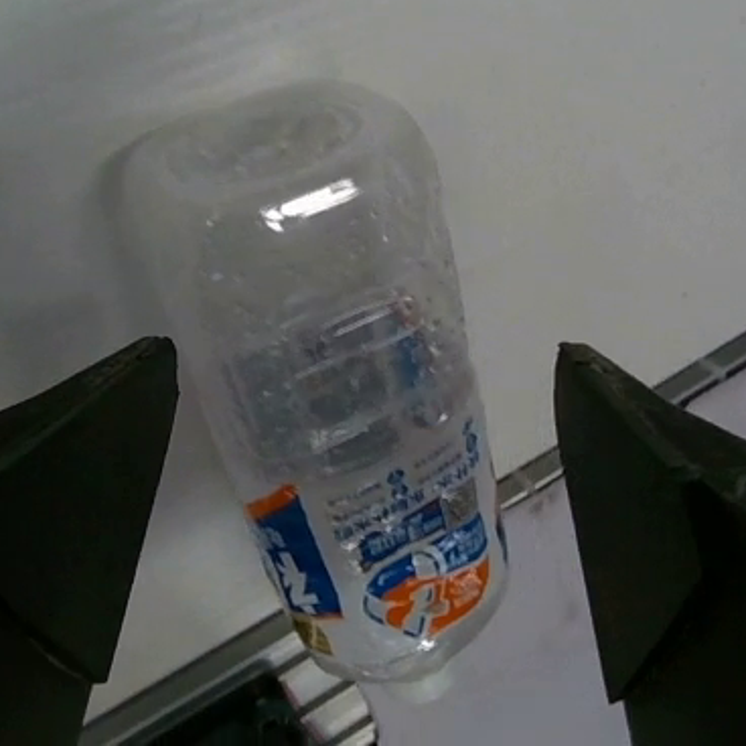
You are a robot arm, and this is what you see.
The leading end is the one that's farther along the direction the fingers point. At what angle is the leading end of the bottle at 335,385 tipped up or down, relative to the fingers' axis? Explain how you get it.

Ends: upper 251,96; lower 427,699
Axis, lower to upper (right, down, forward): x=-0.21, y=-0.79, z=-0.58
Fingers: x=0.02, y=-0.85, z=0.53
Result: 68° up

